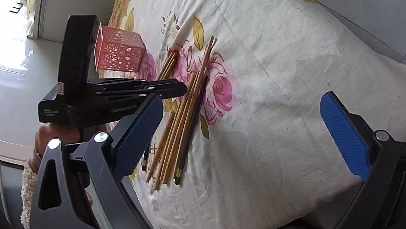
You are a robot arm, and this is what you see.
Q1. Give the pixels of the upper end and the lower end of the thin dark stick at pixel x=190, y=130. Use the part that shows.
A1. x=207, y=75 and x=175, y=184

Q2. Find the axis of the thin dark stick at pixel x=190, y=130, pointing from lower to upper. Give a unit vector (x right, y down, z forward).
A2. [0.28, -0.85, -0.44]

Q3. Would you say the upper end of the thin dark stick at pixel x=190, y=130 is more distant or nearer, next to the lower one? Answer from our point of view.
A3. nearer

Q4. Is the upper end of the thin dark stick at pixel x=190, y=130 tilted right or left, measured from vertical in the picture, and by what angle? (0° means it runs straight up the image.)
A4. right by 16°

